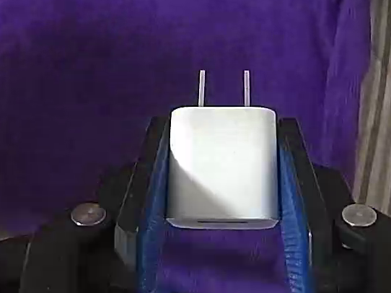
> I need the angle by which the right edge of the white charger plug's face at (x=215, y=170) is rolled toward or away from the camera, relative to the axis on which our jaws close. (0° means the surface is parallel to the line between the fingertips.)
toward the camera by 6 degrees
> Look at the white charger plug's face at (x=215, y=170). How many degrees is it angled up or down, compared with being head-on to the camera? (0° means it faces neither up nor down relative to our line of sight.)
up by 6 degrees
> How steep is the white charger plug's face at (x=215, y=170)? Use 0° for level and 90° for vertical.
10 degrees
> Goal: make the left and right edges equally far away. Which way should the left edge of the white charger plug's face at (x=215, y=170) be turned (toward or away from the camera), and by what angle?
turn it toward the camera by 7 degrees
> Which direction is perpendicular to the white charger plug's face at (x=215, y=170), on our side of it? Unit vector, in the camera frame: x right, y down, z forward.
(-0.16, -0.15, -0.97)
